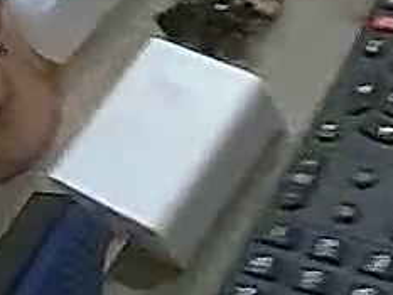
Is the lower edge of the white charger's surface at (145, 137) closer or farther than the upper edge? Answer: Closer
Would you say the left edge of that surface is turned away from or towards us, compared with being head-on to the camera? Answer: Away from us
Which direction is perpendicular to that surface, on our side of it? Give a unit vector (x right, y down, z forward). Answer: (-0.33, -0.51, -0.79)
